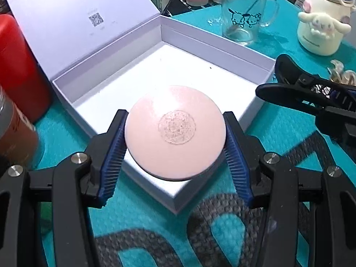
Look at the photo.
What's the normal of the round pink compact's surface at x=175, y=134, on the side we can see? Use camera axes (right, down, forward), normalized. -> x=0.02, y=-0.31, z=-0.95
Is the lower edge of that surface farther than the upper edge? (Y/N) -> N
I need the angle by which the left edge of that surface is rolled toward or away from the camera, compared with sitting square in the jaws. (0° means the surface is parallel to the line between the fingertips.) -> away by 1°
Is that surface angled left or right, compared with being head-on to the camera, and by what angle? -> right by 1°
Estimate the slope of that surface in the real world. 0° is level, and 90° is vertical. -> 15°
